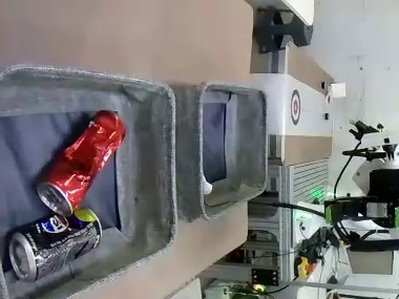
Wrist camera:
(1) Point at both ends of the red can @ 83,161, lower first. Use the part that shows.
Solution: 49,208 and 119,117
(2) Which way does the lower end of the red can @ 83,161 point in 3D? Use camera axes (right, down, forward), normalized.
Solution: [-0.41, 0.64, -0.66]
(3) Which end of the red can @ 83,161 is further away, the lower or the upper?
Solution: the upper end
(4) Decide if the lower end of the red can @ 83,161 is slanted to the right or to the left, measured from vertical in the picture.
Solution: to the left
